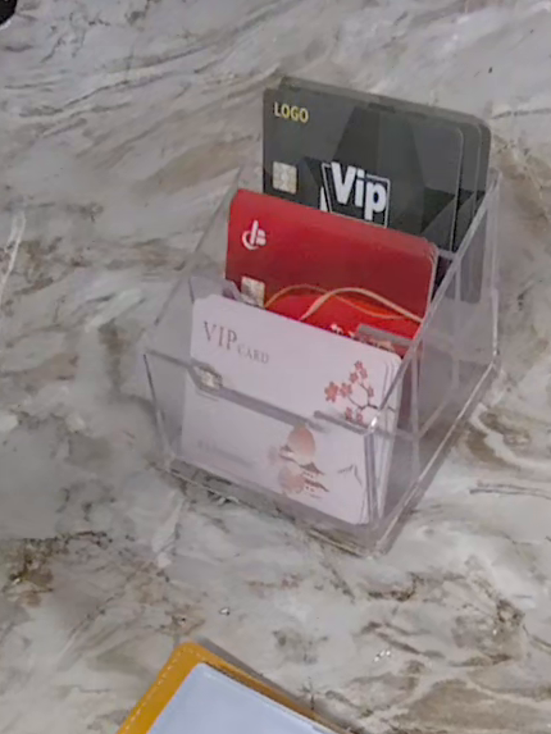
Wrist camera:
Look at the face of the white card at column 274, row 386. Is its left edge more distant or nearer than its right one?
more distant

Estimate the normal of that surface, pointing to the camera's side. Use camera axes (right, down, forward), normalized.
(-0.61, 0.01, -0.79)

